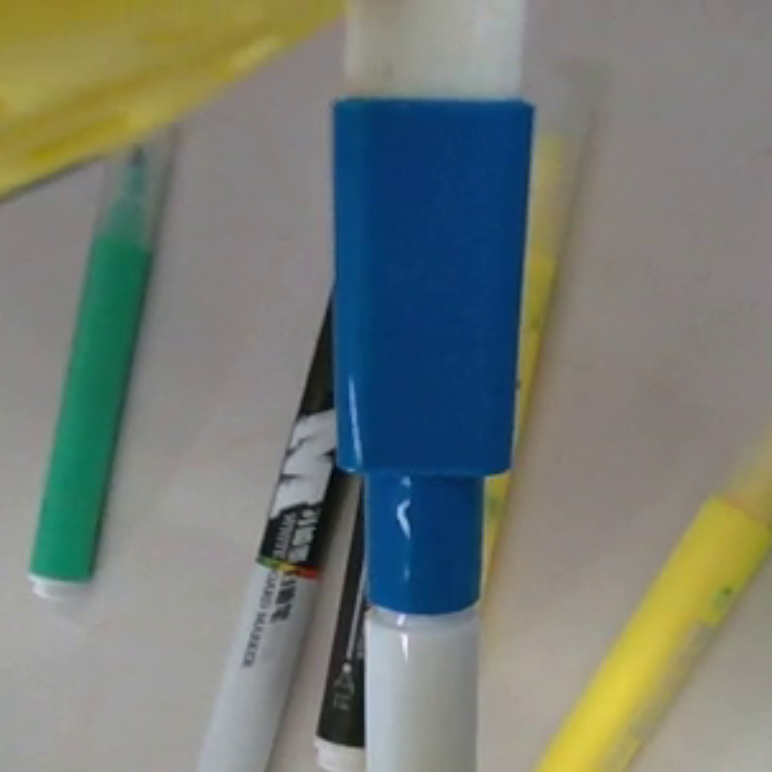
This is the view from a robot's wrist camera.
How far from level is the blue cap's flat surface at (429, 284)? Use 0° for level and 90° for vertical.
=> 35 deg
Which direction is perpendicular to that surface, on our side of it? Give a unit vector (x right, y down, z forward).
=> [-0.02, 0.15, -0.99]
